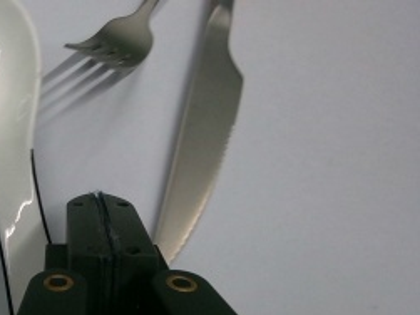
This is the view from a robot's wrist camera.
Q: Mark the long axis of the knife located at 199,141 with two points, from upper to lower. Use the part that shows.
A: 232,0 and 170,262
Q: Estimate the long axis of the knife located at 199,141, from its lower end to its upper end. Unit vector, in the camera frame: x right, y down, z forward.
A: [0.15, -0.81, 0.57]
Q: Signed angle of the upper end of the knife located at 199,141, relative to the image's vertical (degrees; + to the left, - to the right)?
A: -13
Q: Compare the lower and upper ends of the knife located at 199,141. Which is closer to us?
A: Lower
